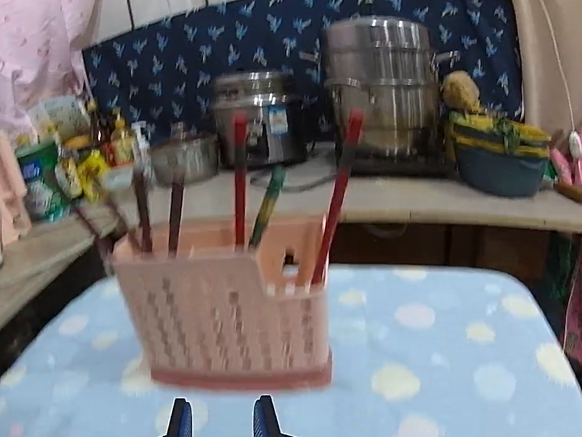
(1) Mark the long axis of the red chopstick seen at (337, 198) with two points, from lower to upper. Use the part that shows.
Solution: (314, 286) and (357, 109)
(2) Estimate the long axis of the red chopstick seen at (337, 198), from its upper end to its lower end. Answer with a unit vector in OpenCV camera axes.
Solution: x=-0.16, y=0.84, z=0.53
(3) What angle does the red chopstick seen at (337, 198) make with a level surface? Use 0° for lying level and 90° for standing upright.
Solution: 71 degrees
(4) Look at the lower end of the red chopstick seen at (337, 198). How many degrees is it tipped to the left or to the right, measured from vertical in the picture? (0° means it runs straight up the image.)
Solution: Left by 14 degrees
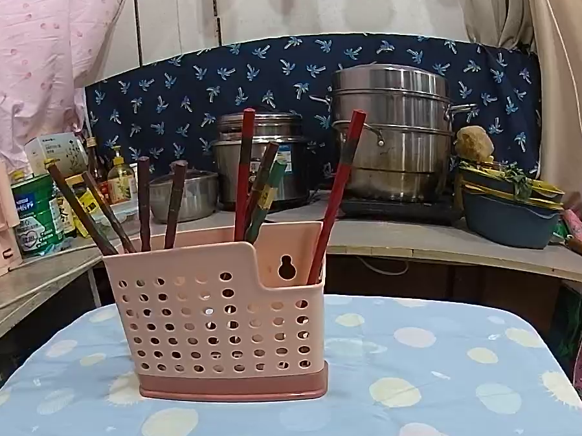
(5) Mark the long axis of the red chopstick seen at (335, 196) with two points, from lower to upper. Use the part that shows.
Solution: (310, 285) and (360, 110)
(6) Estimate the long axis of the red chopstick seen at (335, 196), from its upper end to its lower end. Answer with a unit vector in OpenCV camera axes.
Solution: x=-0.21, y=0.90, z=0.37
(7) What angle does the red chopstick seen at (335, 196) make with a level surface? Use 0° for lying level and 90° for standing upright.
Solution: 71 degrees
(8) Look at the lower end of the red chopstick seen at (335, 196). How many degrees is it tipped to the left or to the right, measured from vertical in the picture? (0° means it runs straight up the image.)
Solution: Left by 16 degrees
